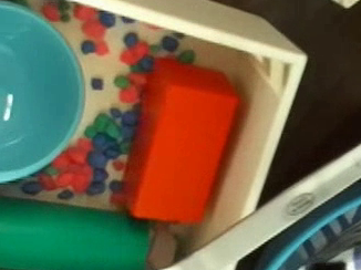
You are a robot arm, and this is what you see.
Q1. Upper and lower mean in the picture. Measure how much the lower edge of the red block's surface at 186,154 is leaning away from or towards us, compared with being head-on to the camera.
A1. 25 deg away.

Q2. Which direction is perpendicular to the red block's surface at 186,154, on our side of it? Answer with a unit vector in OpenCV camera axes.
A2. [0.12, 0.40, -0.91]

